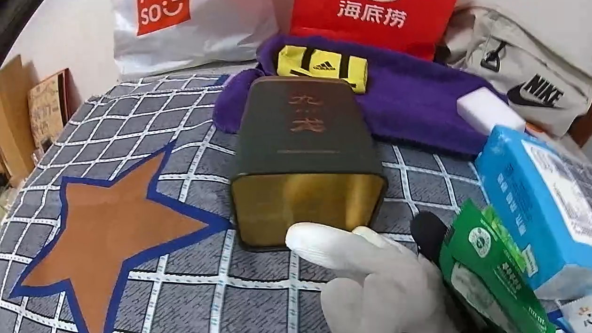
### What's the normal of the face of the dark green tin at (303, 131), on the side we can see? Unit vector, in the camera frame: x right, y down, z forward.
x=0.04, y=-0.76, z=-0.64

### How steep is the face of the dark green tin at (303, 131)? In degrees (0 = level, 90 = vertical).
1 deg.

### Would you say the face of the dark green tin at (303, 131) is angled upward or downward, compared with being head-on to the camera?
Upward.

